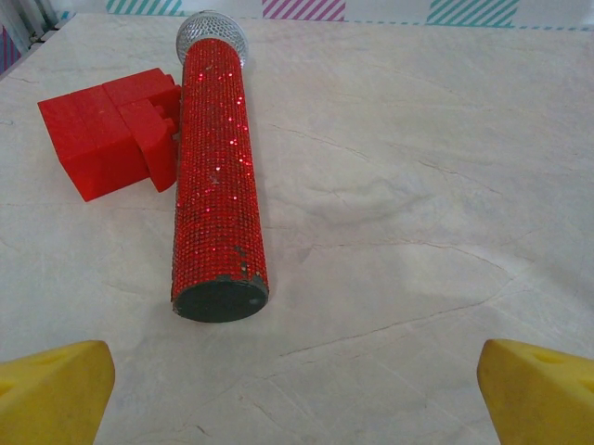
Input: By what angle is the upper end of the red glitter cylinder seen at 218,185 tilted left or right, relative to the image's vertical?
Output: Left by 3°
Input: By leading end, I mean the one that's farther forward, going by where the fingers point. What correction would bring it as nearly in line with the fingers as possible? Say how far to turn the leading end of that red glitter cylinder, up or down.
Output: Turn it down by 27°
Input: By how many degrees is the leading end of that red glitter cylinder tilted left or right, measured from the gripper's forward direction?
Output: Left by 10°
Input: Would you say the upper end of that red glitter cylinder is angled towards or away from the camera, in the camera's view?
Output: Away from the camera
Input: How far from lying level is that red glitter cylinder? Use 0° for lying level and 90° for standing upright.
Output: 2°
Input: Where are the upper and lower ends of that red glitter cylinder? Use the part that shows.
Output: 210,38 and 226,321
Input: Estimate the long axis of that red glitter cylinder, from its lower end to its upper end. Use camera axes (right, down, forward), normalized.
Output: (-0.17, -0.78, 0.60)
